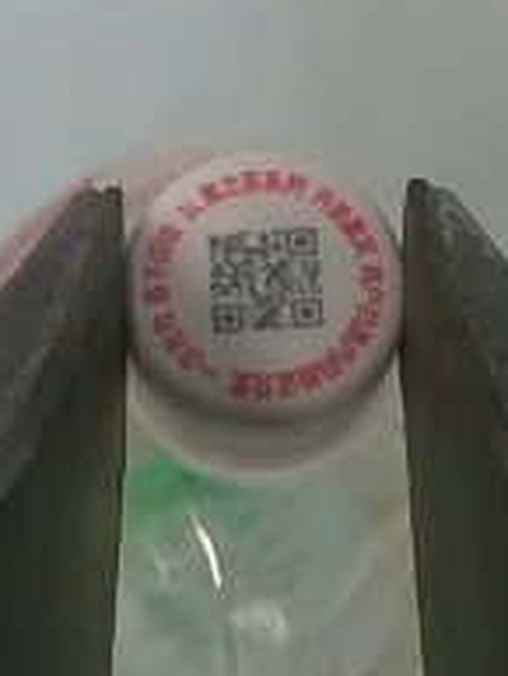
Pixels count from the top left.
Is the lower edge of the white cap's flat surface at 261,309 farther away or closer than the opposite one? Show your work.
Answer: Normal (right, down, forward): [0.08, -0.23, -0.97]
Result: Closer.
